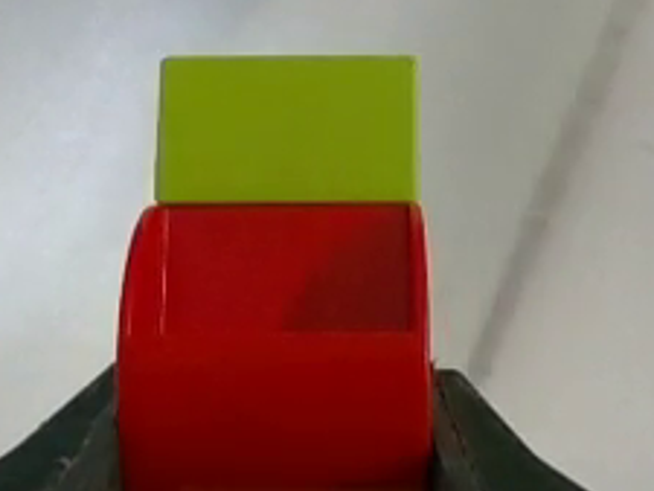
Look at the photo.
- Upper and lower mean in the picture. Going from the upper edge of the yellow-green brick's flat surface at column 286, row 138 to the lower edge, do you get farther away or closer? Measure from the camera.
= Closer
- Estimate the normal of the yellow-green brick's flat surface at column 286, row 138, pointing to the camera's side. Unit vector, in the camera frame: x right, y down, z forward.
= (0.01, -0.35, -0.94)
